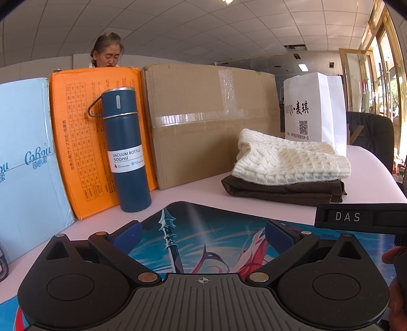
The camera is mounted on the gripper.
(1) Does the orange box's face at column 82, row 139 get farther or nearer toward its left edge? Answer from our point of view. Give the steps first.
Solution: Normal (right, down, forward): [0.75, 0.08, -0.66]
Result: nearer
